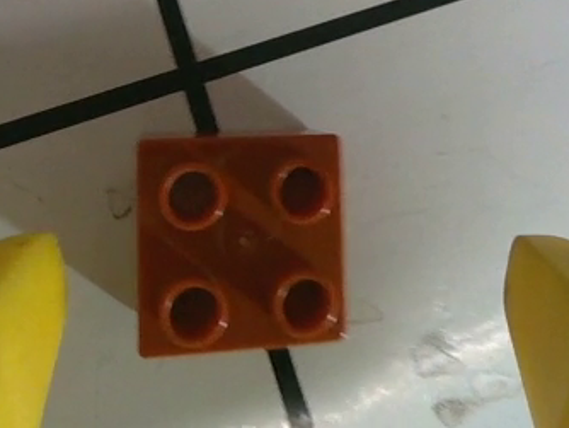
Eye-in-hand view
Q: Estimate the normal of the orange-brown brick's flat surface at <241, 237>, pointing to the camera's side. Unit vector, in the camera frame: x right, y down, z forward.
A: x=0.19, y=0.14, z=-0.97
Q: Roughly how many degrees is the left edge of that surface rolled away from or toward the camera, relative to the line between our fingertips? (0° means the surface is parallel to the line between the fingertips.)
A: toward by 10°
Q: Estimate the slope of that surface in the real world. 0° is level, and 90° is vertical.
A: 2°
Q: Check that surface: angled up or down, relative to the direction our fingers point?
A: up
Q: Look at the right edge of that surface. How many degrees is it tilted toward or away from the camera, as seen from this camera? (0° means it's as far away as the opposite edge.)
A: away by 7°
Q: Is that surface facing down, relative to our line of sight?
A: yes
